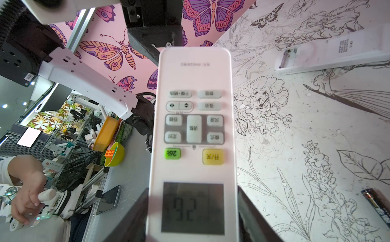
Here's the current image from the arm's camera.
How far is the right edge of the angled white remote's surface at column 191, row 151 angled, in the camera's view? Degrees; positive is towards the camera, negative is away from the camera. 0
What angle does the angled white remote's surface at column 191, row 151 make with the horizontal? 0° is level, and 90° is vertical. 46°
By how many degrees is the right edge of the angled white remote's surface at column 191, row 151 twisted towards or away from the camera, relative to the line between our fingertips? Towards the camera by 1°
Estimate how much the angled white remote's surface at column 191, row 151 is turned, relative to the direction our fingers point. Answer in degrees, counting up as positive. 43
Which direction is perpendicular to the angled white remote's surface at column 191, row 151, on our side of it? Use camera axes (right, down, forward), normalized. x=0.02, y=-0.25, z=-0.97
